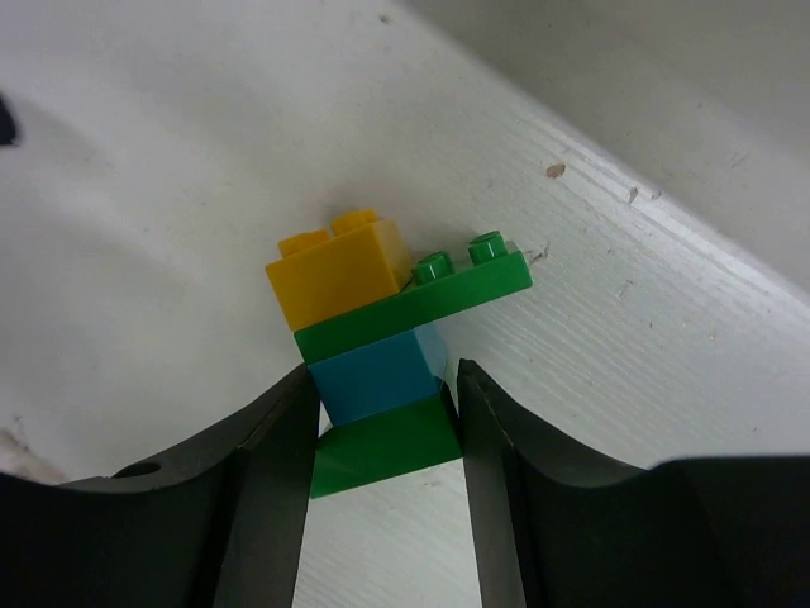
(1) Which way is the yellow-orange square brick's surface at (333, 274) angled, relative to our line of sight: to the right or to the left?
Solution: to the left
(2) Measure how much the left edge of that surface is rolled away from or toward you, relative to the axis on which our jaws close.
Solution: away from me by 6 degrees
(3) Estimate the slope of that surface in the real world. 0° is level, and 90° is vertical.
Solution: 3 degrees
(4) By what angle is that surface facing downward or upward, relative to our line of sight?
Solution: downward by 5 degrees
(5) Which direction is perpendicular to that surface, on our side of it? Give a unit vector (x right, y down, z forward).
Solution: [-0.11, 0.15, -0.98]
